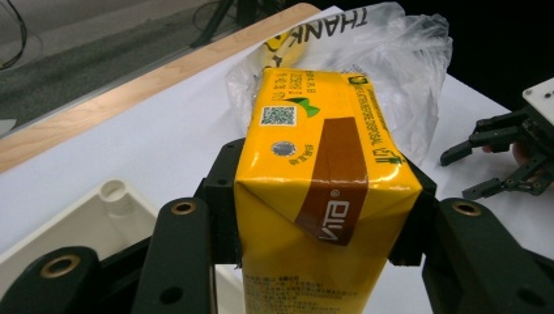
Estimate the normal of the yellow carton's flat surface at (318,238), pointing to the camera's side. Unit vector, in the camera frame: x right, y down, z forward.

(-0.05, 0.55, -0.83)

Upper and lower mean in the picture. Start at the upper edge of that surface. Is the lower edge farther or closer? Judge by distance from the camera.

farther

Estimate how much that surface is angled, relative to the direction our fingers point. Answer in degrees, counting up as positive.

-16

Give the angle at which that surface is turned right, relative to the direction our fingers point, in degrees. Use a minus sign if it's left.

-3

